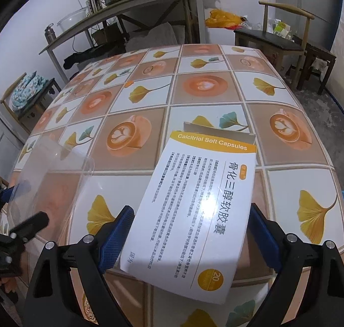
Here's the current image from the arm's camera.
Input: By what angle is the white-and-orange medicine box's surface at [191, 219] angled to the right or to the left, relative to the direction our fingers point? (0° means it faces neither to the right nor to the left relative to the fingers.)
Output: 8 deg left
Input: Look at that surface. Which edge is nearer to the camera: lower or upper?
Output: lower
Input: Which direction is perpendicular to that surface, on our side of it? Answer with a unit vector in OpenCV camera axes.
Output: x=-0.19, y=-0.50, z=-0.84
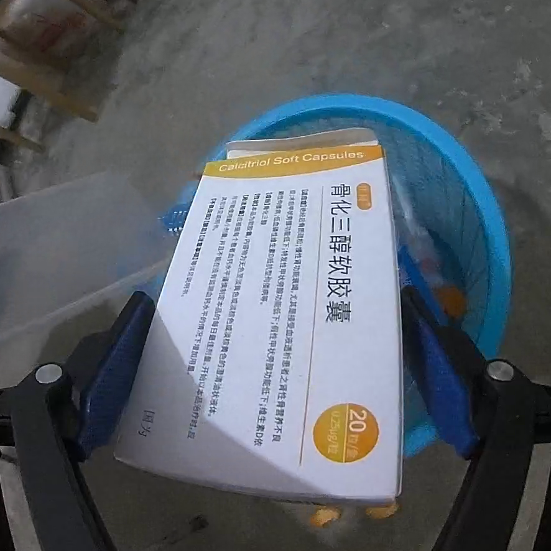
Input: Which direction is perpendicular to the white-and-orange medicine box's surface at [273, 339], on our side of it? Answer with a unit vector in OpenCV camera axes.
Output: x=-0.21, y=-0.52, z=-0.83
